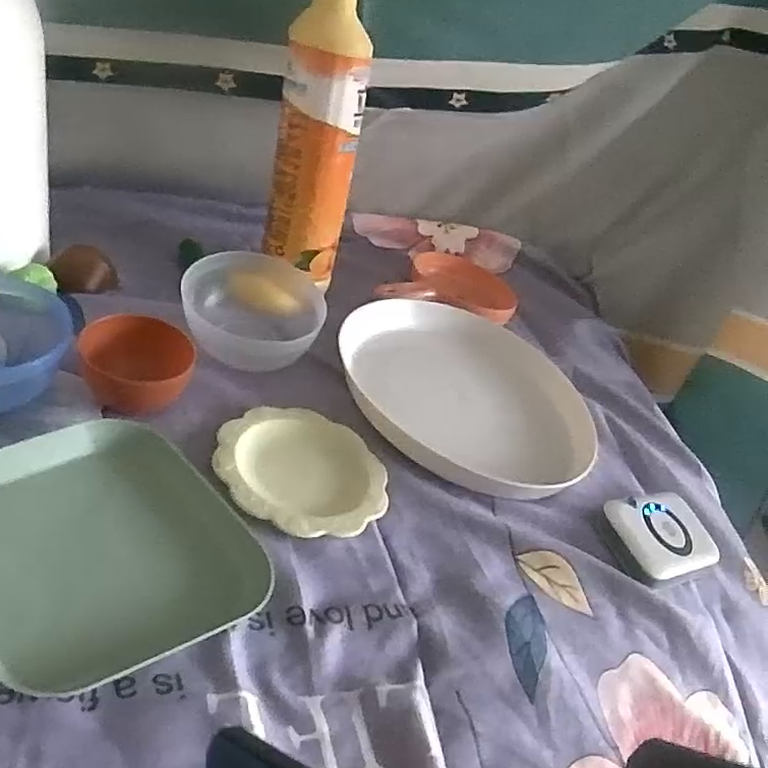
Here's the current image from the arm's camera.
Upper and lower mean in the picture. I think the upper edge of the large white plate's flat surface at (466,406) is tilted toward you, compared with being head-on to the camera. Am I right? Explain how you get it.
Normal (right, down, forward): (0.29, -0.79, -0.54)
Result: no
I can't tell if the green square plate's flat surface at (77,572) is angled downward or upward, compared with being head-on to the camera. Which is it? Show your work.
Normal (right, down, forward): (0.30, -0.80, -0.53)
Result: upward
